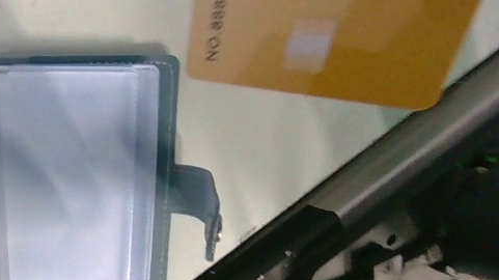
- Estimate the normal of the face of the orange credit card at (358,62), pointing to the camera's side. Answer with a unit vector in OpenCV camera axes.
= x=-0.21, y=0.24, z=-0.95
